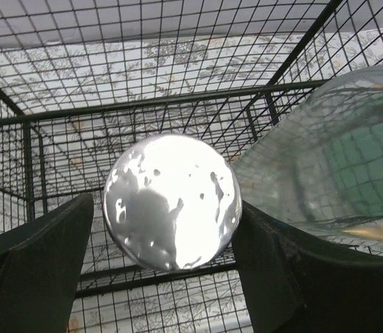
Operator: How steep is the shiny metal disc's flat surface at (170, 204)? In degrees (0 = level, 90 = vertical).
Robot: 2 deg
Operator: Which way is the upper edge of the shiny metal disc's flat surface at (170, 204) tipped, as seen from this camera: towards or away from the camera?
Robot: away from the camera
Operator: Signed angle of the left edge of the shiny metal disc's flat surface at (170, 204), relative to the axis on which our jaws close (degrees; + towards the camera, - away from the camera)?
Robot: 5
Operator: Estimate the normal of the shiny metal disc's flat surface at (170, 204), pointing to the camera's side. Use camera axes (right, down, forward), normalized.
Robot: x=0.18, y=-0.29, z=-0.94
